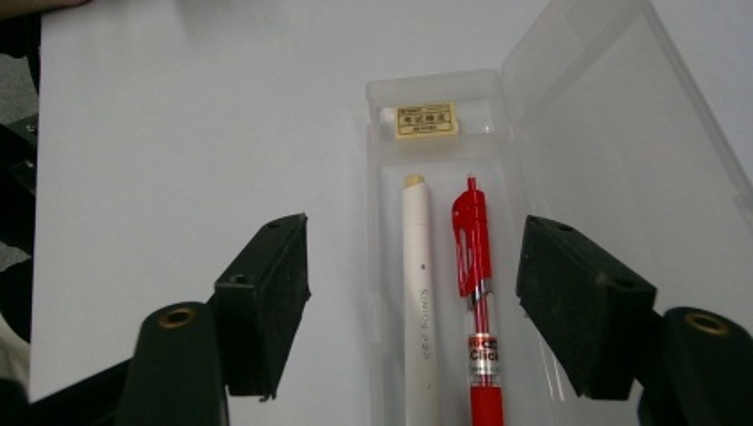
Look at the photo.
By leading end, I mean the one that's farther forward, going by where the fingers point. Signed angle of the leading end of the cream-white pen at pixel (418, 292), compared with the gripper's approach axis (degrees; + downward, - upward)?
-49
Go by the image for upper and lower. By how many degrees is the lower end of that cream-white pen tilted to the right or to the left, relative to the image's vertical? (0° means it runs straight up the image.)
1° right
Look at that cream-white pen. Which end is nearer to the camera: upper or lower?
lower
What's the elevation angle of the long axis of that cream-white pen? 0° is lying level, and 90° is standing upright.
4°
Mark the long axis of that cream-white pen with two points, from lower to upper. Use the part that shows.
(421, 425) and (415, 174)
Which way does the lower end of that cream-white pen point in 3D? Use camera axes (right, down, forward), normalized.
[-0.02, 0.92, -0.39]
